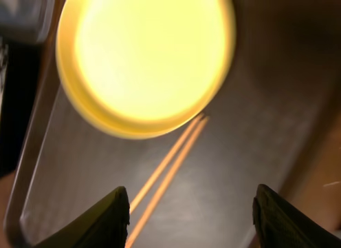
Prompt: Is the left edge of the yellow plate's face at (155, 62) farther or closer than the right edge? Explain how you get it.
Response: Normal (right, down, forward): [-0.31, 0.10, -0.94]
Result: farther

